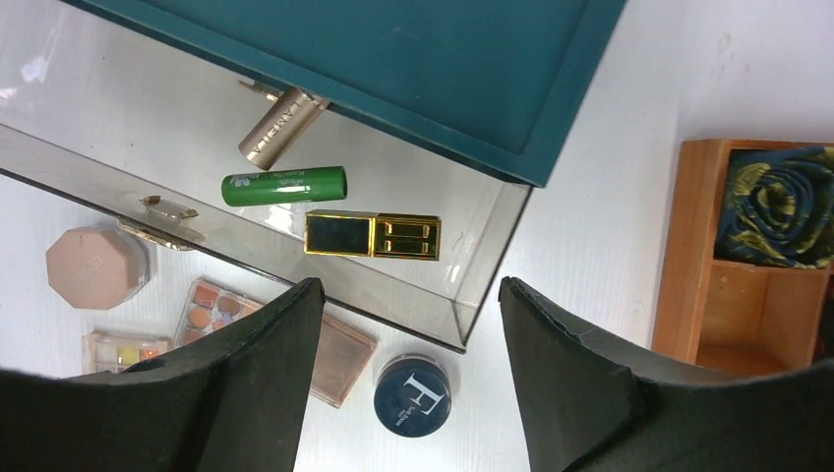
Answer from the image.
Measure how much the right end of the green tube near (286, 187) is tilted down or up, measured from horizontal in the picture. 5 deg up
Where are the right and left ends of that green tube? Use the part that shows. (346, 182) and (221, 193)
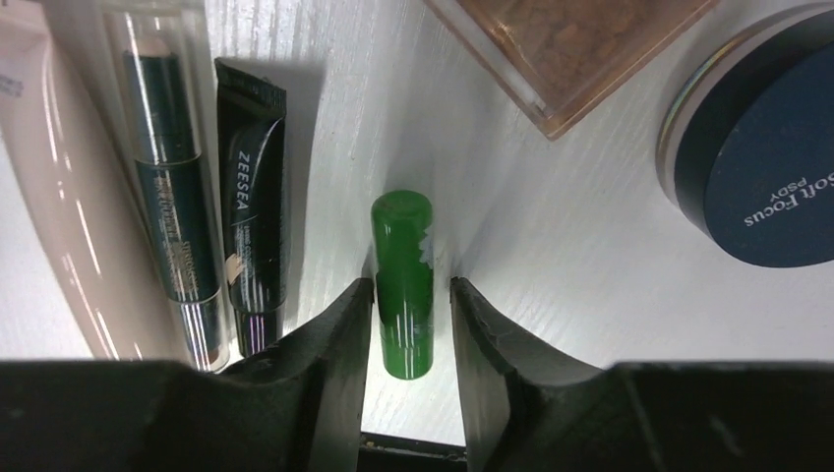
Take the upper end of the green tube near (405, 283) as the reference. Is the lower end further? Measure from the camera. yes
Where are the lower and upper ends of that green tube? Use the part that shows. (408, 379) and (402, 190)
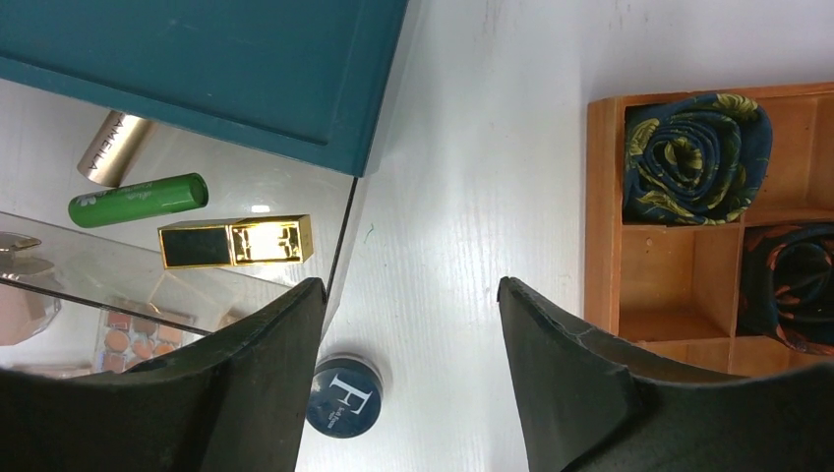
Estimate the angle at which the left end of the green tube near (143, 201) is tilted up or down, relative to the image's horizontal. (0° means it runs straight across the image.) 11 deg down
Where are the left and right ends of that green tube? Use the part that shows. (70, 215) and (207, 188)
